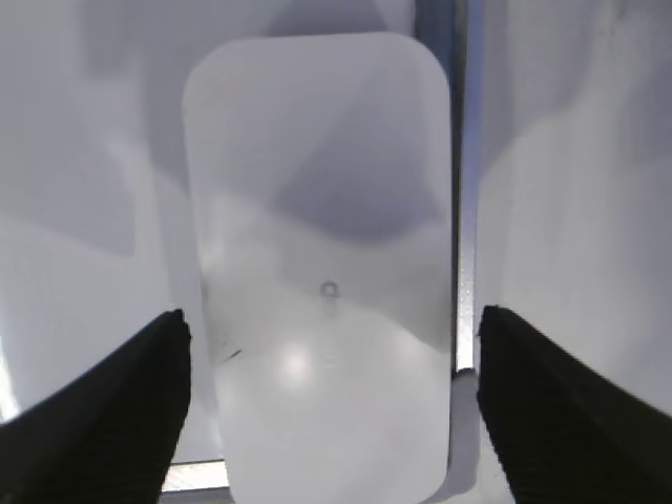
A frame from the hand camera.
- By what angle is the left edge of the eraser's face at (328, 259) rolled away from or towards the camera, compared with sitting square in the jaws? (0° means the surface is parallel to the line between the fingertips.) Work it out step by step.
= Normal (right, down, forward): x=0.12, y=0.27, z=-0.96
Line between the fingertips: x=1.00, y=-0.01, z=0.02
Result: 5 deg towards the camera
